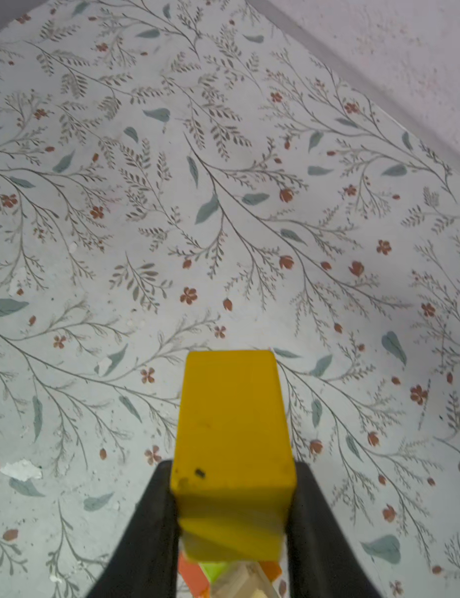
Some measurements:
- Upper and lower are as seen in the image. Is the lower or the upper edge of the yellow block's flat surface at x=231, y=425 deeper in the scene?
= upper
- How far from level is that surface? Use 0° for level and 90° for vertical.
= 37°
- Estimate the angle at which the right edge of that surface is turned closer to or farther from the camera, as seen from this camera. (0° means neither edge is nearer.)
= 1° closer
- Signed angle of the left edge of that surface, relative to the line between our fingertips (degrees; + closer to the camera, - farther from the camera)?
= -1
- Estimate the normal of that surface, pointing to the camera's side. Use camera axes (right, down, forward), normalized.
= (-0.01, -0.80, -0.60)
